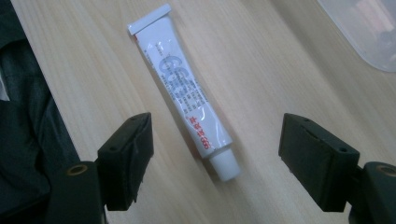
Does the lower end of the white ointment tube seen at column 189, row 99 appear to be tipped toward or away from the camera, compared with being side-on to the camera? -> Toward the camera.
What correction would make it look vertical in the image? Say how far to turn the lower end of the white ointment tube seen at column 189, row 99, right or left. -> Turn it left by 28 degrees.
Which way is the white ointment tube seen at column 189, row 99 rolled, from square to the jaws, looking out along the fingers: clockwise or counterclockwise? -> Counterclockwise.
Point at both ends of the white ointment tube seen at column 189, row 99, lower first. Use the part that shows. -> column 230, row 178 and column 145, row 15
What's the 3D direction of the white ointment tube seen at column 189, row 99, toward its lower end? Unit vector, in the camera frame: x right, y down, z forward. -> [0.45, 0.85, -0.26]
